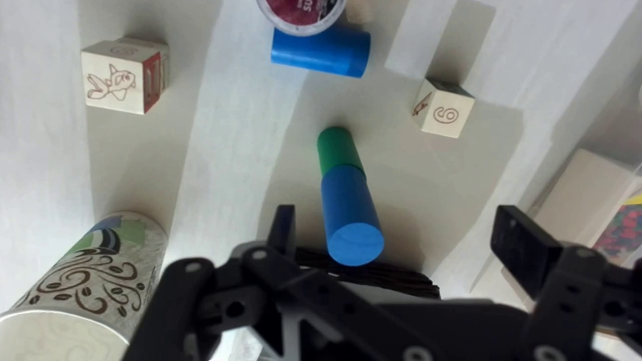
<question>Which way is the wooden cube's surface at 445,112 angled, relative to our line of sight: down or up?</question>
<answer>down</answer>
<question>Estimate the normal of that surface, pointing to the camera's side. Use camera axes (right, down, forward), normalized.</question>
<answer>x=0.05, y=0.53, z=-0.85</answer>
